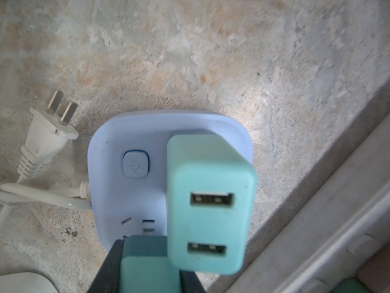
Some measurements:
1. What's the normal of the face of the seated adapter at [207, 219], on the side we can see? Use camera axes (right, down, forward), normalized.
[0.16, 0.29, -0.94]
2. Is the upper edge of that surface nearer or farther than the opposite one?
nearer
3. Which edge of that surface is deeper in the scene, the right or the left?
the right edge
